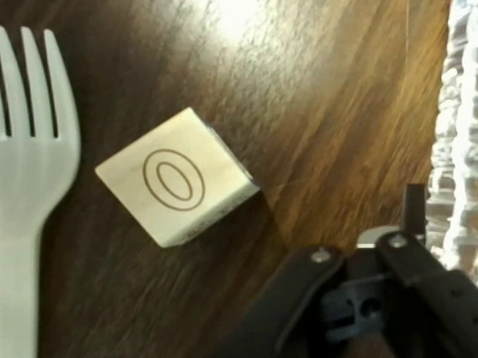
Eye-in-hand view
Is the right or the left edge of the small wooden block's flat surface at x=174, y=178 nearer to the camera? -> right
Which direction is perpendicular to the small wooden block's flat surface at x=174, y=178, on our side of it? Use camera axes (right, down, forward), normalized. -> (-0.14, -0.06, -0.99)
